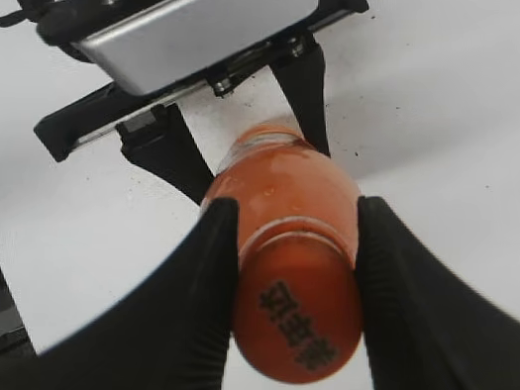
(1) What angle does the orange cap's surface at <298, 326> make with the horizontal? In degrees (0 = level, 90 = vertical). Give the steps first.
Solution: Normal (right, down, forward): [-0.06, 0.05, -1.00]
Up: [0.01, 0.18, -0.98]
Result: 9 deg
